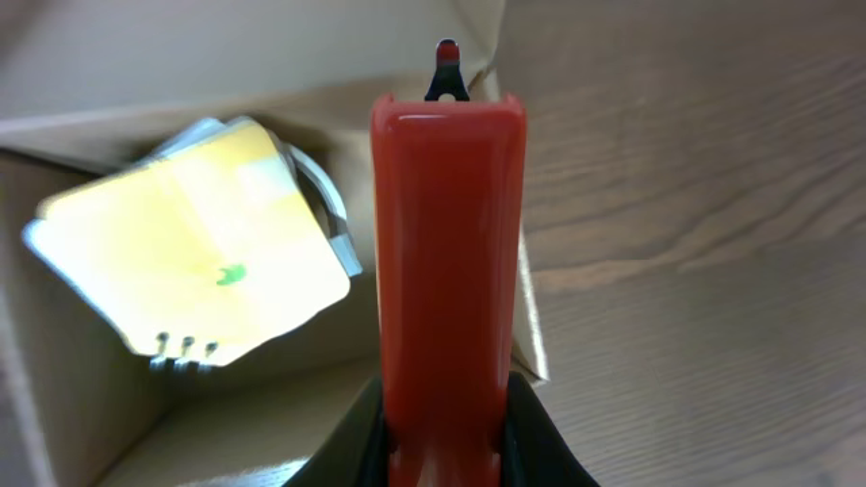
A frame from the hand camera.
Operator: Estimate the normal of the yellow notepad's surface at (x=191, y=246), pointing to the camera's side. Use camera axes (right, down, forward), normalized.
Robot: (0.30, 0.01, -0.95)
